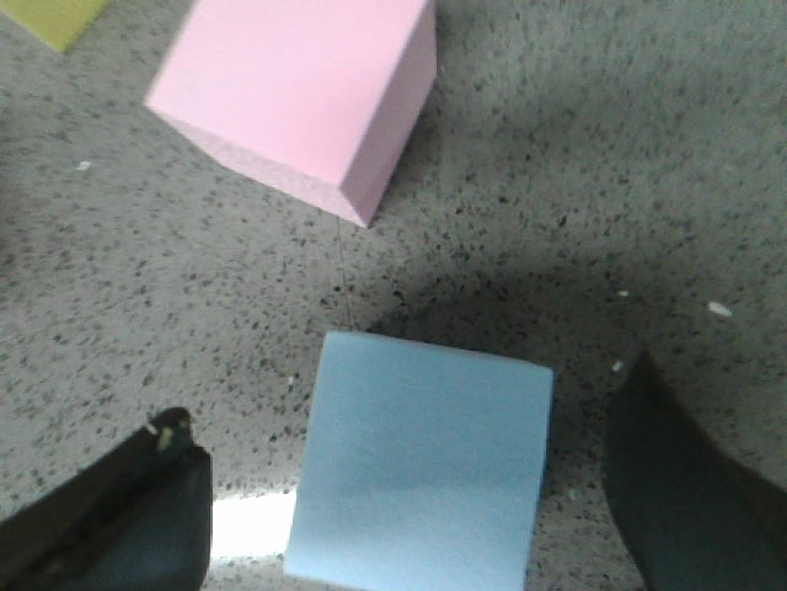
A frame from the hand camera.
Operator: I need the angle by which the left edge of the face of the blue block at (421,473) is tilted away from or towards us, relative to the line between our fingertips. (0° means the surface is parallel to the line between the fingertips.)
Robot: Away from us by 5 degrees.
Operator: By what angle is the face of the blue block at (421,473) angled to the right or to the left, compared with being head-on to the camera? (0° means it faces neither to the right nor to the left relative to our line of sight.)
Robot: To the left by 4 degrees.
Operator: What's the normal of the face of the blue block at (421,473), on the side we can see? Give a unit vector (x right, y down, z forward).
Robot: [-0.11, -0.12, -0.99]
